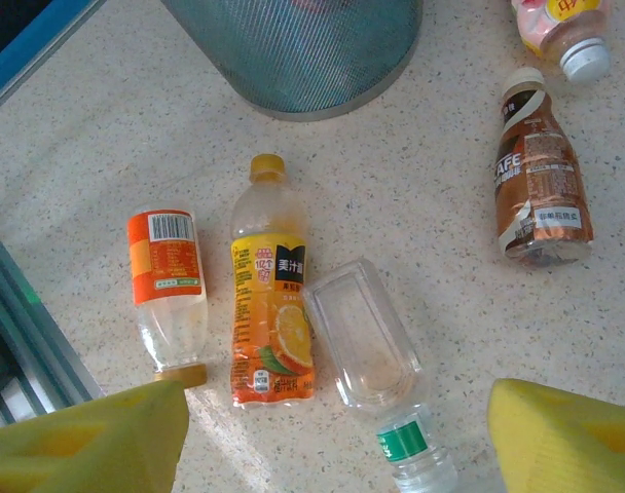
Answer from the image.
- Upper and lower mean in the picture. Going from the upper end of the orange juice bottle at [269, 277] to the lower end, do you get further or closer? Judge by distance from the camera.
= Closer
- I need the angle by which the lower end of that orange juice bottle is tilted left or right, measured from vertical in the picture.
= 2 degrees right
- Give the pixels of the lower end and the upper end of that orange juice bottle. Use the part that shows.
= [274, 403] and [265, 154]
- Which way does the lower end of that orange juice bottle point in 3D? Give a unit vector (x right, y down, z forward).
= x=0.07, y=0.93, z=-0.36
